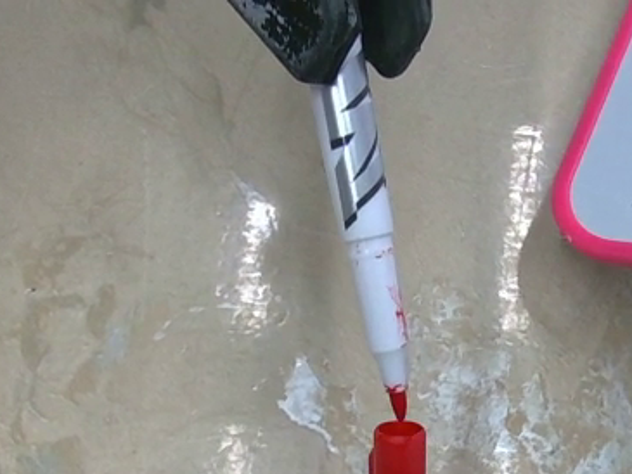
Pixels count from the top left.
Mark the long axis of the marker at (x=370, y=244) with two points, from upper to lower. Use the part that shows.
(x=332, y=45) and (x=404, y=419)
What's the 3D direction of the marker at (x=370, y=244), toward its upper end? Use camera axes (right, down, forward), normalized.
(-0.21, -0.97, -0.10)
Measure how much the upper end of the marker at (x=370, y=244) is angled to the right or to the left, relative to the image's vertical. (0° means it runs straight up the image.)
left by 11 deg
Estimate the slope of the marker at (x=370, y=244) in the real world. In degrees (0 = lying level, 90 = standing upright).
28 deg
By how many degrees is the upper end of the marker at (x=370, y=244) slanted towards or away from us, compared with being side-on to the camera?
towards by 8 deg
